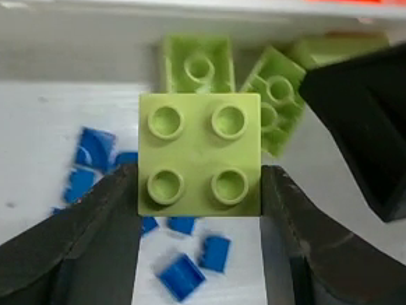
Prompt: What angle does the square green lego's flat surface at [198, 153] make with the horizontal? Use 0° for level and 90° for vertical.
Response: 22°.

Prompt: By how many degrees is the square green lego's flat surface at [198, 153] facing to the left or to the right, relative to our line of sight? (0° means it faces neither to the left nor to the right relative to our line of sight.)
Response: 6° left.

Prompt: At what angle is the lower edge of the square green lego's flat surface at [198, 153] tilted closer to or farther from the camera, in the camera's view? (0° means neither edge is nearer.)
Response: 1° closer.

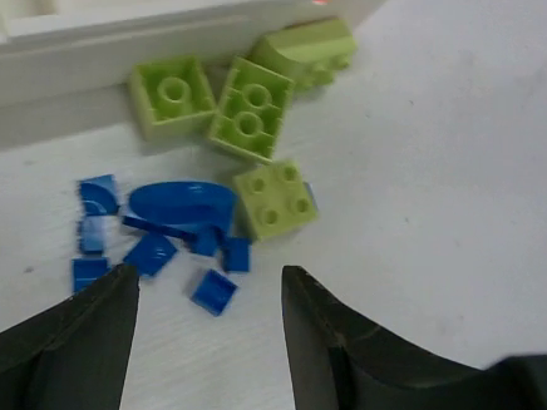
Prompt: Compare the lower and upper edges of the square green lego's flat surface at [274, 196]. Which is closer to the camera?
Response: Lower.

